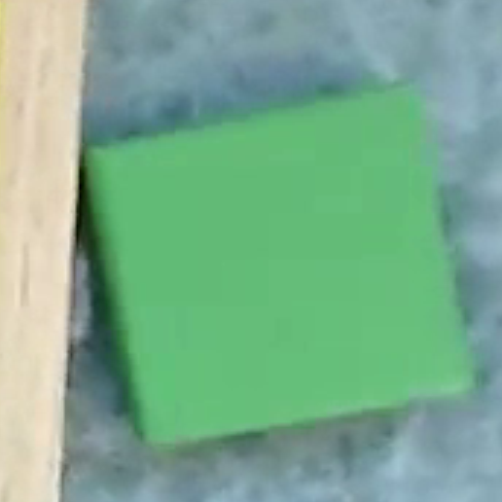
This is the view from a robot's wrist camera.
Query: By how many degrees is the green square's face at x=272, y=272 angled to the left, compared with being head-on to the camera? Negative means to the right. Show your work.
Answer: Normal (right, down, forward): x=0.20, y=-0.01, z=-0.98
Result: -13
